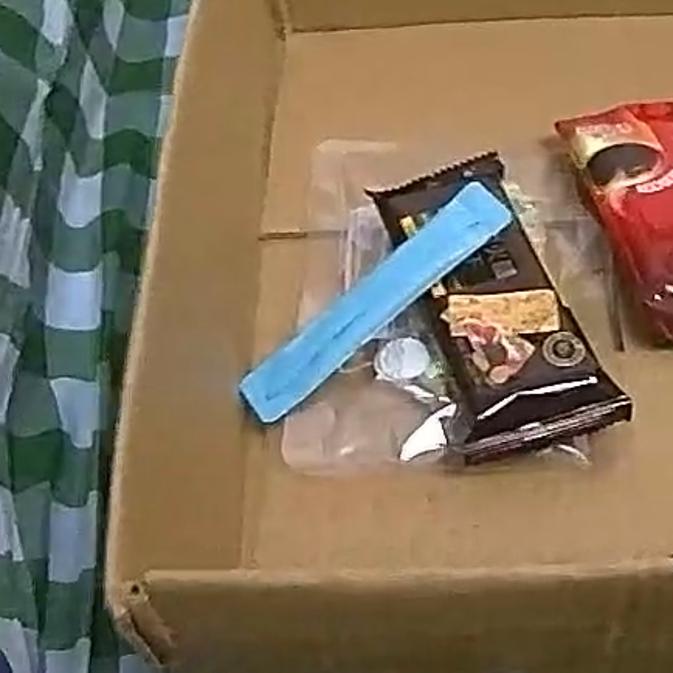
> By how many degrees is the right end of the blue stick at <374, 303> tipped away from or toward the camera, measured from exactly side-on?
away from the camera by 6 degrees
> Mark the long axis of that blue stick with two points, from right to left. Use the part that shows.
<498, 193> and <250, 413>
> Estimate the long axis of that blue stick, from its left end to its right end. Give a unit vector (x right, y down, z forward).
[0.75, -0.66, 0.05]
